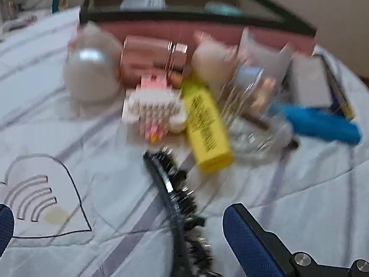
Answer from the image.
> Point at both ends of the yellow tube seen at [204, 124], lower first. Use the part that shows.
[215, 172] and [191, 76]
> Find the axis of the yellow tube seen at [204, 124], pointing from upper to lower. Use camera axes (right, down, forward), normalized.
[0.08, 0.63, -0.77]
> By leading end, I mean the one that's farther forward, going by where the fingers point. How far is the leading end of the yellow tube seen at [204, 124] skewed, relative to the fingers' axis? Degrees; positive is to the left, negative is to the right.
-9
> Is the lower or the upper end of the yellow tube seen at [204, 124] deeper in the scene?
Upper.
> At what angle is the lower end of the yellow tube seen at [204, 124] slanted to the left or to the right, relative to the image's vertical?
14° right.
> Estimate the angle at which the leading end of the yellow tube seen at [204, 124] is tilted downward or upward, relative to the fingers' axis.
23° up.
